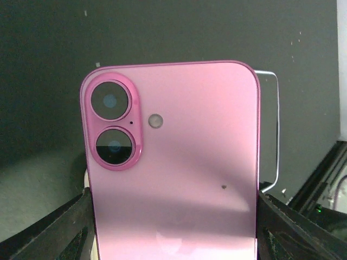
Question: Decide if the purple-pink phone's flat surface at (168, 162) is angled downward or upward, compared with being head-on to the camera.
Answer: Downward.

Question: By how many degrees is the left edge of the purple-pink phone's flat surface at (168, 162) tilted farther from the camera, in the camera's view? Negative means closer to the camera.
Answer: -1

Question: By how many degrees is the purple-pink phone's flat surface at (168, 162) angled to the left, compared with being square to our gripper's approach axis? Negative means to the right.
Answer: -3

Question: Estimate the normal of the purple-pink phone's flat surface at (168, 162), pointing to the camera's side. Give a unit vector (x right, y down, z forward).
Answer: x=0.03, y=0.17, z=-0.99

